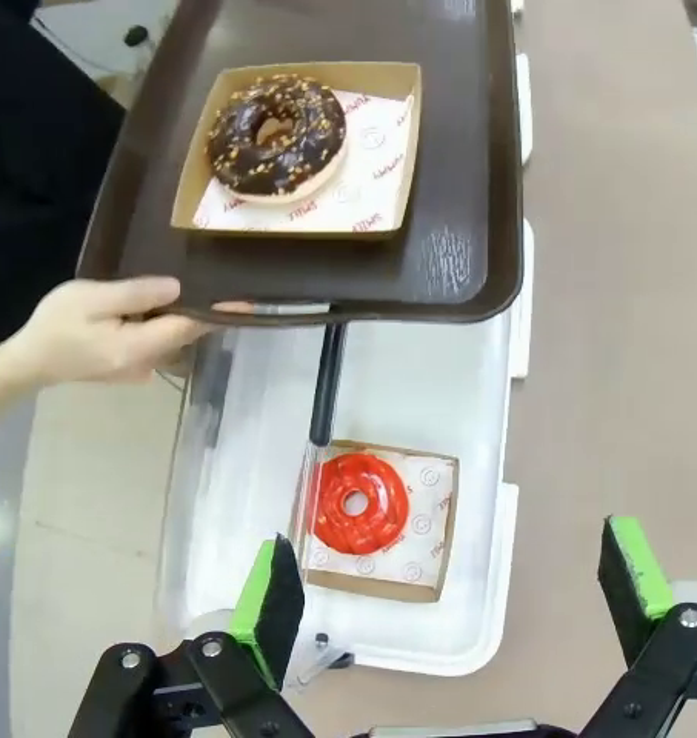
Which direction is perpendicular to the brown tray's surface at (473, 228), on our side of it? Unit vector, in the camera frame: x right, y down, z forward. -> (-0.22, -0.22, -0.95)
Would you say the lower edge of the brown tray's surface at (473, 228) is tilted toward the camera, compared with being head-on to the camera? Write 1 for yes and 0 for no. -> 1
